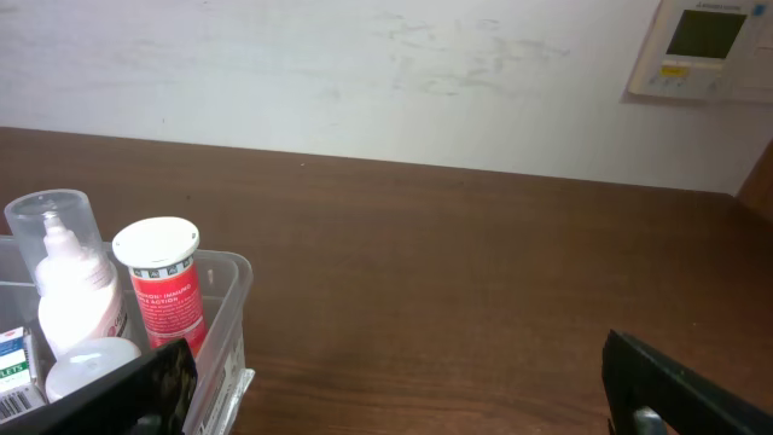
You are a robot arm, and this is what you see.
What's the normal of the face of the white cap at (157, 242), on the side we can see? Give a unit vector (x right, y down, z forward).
x=0.18, y=-0.81, z=-0.55
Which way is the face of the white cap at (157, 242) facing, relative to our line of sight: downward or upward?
Up.
